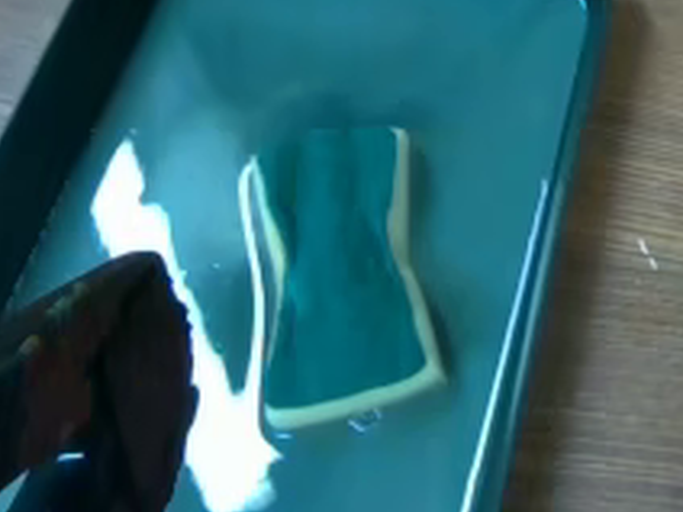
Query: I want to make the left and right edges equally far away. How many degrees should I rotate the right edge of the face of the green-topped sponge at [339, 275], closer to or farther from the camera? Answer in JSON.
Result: {"turn": "farther", "degrees": 10}
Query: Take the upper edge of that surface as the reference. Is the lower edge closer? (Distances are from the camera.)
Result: Yes
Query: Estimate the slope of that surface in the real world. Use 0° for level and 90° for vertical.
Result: 2°
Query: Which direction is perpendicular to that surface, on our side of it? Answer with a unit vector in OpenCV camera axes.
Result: x=-0.16, y=-0.22, z=-0.96
